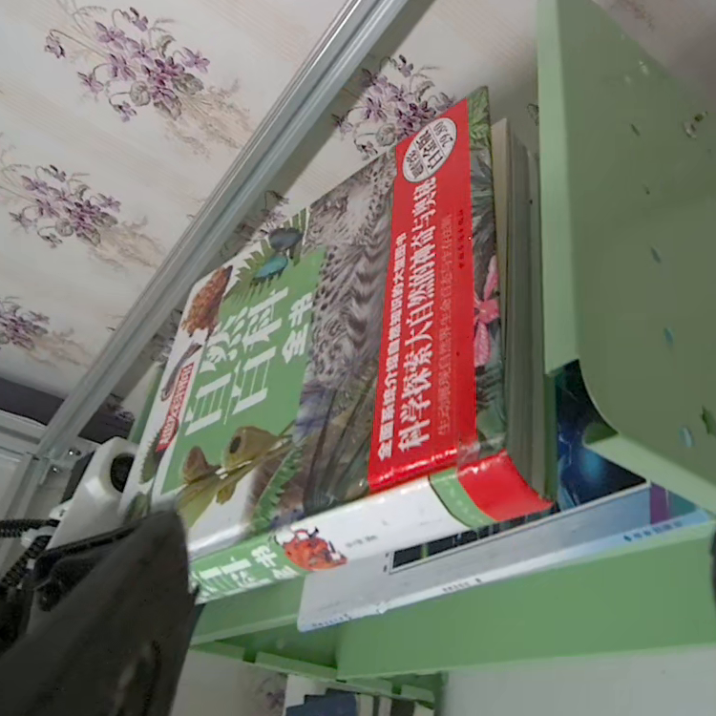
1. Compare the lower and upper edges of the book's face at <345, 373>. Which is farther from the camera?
The upper edge
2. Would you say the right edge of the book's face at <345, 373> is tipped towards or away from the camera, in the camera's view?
Towards the camera
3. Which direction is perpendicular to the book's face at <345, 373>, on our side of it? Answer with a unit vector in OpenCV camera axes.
[-0.72, -0.41, -0.56]
